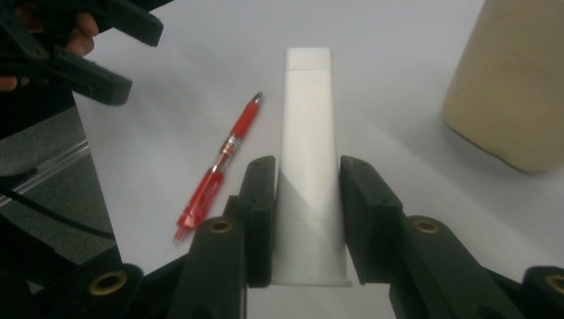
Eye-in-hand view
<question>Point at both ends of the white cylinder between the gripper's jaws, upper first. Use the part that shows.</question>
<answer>305,47 and 311,285</answer>
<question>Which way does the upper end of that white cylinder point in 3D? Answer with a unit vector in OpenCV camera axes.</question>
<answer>x=0.01, y=-0.93, z=0.38</answer>
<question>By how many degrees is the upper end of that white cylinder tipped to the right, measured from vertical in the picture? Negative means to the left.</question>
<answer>-2</answer>
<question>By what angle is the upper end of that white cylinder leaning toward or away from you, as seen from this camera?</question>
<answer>25 degrees away</answer>
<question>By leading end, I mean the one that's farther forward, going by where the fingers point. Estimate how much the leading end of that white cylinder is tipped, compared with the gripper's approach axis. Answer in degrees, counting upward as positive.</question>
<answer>50</answer>
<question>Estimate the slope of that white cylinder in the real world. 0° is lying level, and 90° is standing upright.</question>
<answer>10 degrees</answer>
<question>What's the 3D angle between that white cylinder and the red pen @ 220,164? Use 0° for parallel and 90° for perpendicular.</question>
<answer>21 degrees</answer>
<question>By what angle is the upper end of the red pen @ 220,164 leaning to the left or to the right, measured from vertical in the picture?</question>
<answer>29 degrees right</answer>
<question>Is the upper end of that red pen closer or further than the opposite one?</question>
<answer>further</answer>
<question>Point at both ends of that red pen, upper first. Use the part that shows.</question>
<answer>260,92 and 178,241</answer>
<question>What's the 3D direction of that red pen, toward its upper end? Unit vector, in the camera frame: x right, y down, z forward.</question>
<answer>x=0.36, y=-0.81, z=0.46</answer>
